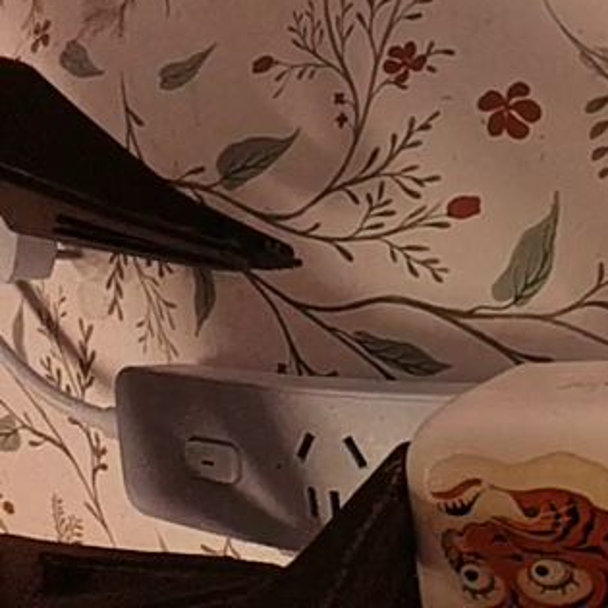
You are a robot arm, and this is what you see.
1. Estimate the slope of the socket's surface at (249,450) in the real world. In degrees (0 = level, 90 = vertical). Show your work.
Normal (right, down, forward): (-0.49, 0.05, -0.87)
Up: (-0.50, 0.03, -0.87)
Result: 1 deg
